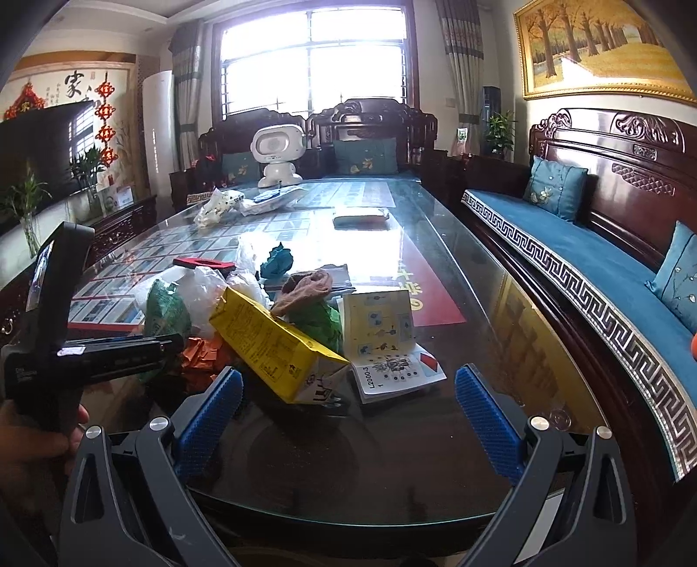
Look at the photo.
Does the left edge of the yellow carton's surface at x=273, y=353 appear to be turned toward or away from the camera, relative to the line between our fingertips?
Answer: Away
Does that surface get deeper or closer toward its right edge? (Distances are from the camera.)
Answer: Closer
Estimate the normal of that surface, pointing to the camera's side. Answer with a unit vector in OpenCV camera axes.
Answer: (-0.41, -0.44, -0.80)
